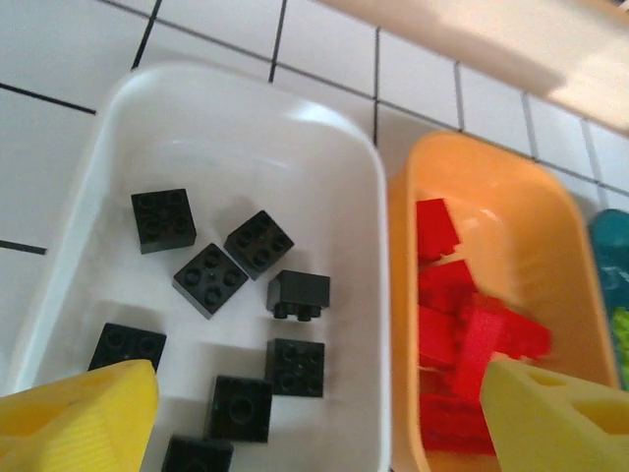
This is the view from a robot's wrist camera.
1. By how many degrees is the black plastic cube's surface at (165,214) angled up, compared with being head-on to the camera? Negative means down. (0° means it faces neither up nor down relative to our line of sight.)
20
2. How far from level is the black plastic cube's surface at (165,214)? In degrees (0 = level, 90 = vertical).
6 deg
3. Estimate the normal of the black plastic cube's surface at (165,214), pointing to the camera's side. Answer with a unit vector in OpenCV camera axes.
[0.32, -0.29, -0.90]
